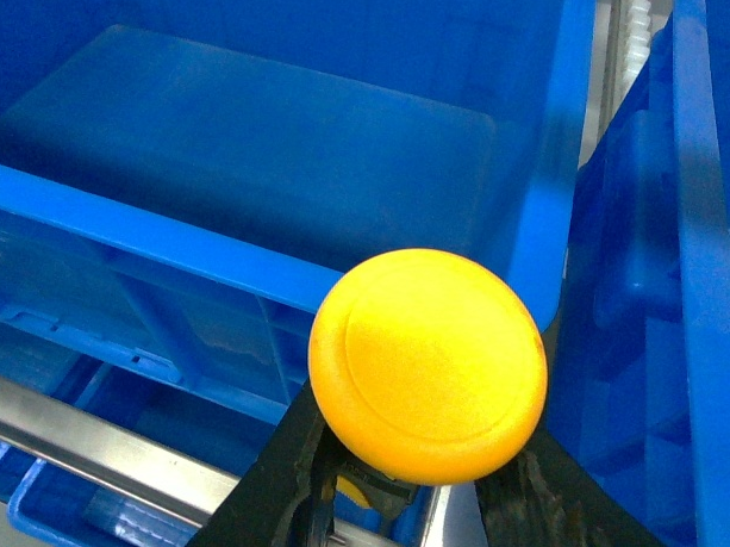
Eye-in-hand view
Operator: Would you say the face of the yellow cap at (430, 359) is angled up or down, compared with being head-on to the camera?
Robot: Up
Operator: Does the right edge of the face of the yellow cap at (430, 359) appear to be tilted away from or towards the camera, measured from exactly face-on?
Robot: Away from the camera
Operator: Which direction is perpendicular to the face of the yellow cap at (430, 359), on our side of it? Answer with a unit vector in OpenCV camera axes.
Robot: x=0.07, y=-0.44, z=-0.89
